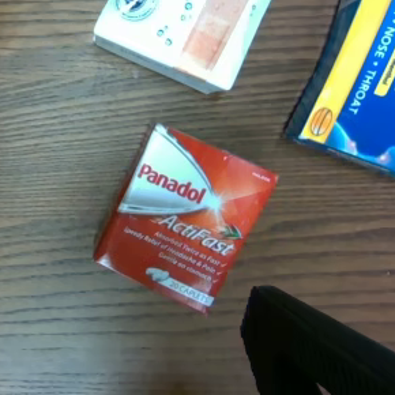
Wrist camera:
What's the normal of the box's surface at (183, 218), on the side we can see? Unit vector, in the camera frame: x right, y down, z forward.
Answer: [0.17, 0.16, -0.97]
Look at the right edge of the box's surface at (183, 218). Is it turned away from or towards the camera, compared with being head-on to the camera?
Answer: Away
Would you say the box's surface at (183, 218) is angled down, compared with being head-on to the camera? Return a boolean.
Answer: True
